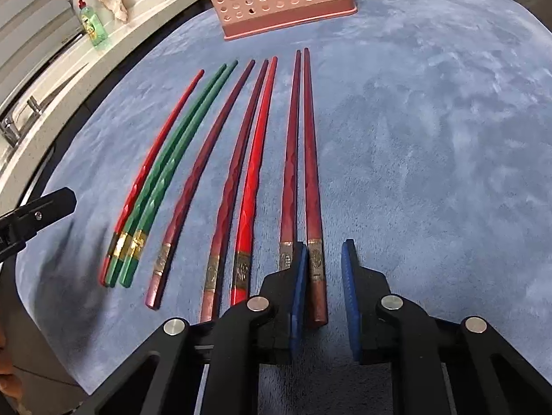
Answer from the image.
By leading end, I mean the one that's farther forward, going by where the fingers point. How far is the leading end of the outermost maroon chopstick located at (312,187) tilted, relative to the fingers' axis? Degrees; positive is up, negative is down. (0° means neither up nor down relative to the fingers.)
38
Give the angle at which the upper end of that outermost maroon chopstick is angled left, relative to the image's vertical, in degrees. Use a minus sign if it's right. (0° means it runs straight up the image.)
3
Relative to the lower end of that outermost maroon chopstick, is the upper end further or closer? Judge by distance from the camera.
Further
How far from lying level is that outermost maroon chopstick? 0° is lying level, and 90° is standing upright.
0 deg
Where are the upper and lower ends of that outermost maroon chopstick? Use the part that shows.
(306,48) and (320,327)
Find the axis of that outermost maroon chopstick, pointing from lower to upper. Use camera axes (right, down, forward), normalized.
(0.03, -0.85, 0.53)
